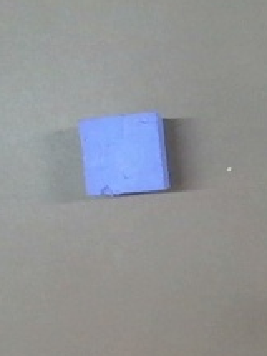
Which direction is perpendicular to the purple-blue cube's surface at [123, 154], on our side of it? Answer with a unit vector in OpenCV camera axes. (-0.15, -0.01, -0.99)
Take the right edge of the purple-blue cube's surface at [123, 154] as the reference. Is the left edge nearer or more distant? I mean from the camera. more distant
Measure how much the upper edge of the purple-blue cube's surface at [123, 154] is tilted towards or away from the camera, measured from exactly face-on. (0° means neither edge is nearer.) 2 degrees away
